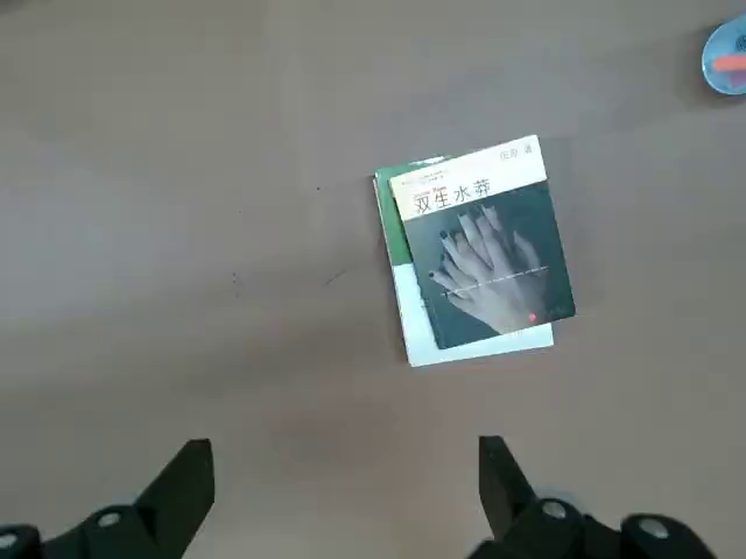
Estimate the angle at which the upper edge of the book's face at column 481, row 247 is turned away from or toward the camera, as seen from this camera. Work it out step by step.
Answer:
Normal (right, down, forward): x=-0.09, y=0.21, z=-0.97
Result: 8 deg toward the camera
